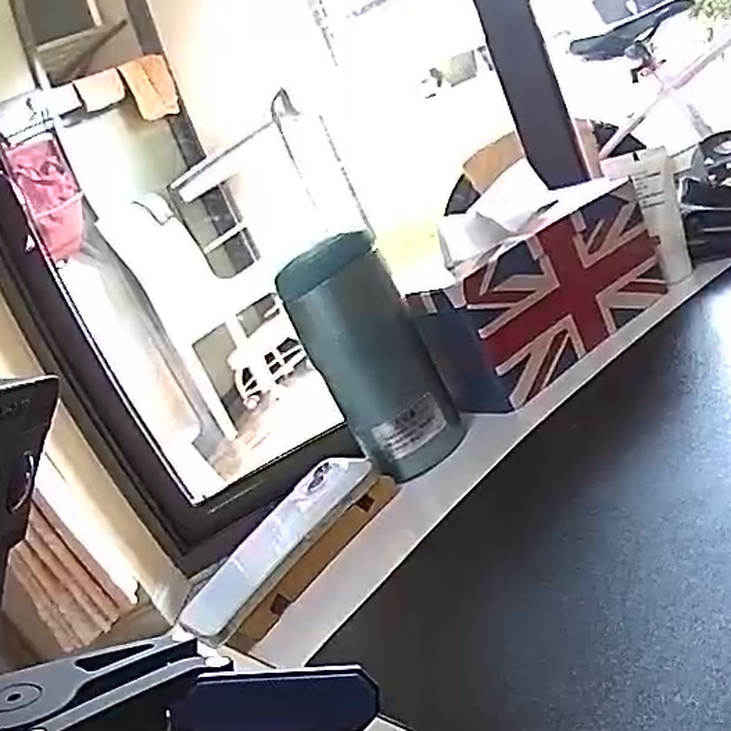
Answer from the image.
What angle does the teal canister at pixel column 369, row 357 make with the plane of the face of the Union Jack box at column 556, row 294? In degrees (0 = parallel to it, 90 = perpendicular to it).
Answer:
3°.
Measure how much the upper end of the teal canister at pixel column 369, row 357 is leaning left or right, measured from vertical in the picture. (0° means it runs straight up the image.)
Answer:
27° left.
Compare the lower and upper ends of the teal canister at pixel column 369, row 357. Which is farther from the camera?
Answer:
The lower end.
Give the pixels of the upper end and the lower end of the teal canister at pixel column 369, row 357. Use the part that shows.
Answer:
column 314, row 245 and column 429, row 468
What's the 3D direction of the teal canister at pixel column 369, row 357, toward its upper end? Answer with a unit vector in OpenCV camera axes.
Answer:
x=-0.50, y=-0.85, z=-0.19
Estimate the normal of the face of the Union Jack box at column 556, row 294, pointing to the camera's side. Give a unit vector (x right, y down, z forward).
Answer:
x=0.45, y=-0.02, z=-0.89
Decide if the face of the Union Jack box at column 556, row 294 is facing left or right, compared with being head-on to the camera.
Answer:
Right.
